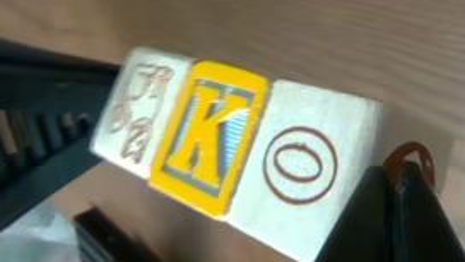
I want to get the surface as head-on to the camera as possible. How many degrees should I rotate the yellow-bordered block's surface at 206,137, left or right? turn it 48 degrees right
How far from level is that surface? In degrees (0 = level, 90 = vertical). 35 degrees
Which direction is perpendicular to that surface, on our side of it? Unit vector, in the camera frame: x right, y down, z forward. (-0.70, -0.23, -0.68)
